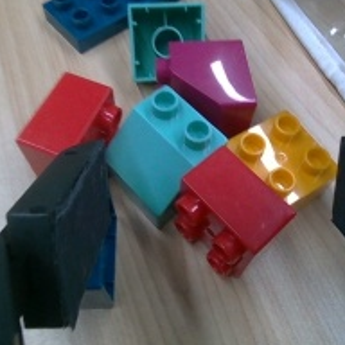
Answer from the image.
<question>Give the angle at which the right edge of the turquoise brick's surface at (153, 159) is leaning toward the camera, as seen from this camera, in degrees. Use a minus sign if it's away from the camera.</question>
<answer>32</answer>
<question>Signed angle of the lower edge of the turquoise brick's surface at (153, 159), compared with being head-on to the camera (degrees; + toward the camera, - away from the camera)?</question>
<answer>-5</answer>
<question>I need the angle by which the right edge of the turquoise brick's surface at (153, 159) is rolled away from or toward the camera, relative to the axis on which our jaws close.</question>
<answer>27 degrees toward the camera</answer>
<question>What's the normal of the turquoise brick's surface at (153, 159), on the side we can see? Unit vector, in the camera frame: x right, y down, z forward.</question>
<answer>x=-0.48, y=0.11, z=-0.87</answer>
